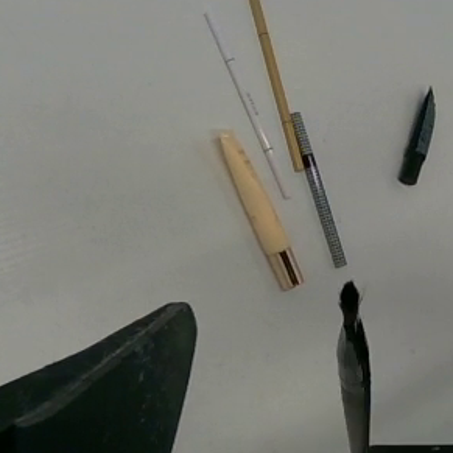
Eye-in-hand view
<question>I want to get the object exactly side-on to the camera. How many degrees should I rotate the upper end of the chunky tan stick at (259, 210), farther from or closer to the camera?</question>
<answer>Turn it 1° farther from the camera.</answer>
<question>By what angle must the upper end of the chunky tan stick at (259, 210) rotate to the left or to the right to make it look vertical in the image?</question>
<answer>Turn it 24° right.</answer>
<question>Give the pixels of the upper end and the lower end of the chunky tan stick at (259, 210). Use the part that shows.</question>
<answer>(224, 131) and (294, 287)</answer>
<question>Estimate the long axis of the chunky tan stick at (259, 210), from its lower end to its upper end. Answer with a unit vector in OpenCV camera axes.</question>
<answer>(-0.41, -0.91, -0.02)</answer>
